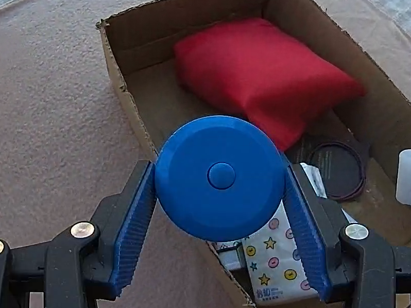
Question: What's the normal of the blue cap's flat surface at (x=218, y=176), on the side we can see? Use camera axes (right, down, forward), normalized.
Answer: [0.02, -0.21, -0.98]

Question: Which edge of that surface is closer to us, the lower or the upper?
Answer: The lower edge.

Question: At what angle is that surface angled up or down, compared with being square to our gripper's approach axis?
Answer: 40 degrees up.

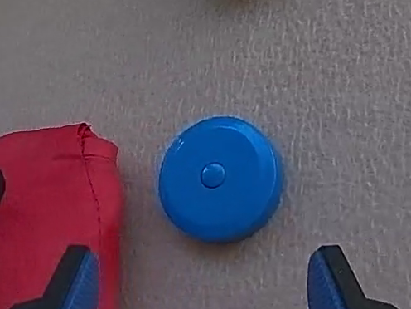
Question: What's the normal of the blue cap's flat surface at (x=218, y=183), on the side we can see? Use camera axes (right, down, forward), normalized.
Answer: [-0.39, -0.28, -0.88]

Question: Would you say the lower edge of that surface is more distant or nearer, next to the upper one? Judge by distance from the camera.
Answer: Nearer.

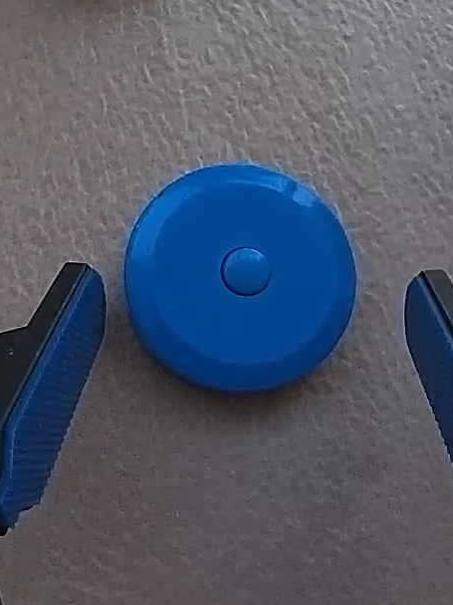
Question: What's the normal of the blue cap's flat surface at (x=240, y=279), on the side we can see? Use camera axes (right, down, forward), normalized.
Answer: [0.16, -0.16, -0.97]

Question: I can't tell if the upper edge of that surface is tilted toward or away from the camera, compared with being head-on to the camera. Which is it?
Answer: Away from the camera.

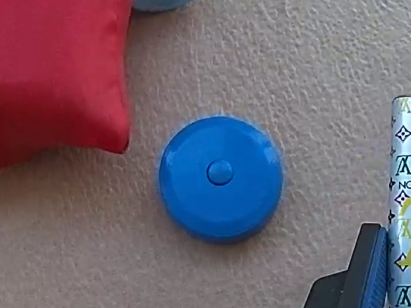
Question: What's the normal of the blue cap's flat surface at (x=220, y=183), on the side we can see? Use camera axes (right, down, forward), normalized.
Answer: [-0.06, -0.38, -0.92]

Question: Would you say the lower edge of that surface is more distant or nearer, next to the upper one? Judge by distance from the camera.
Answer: Nearer.

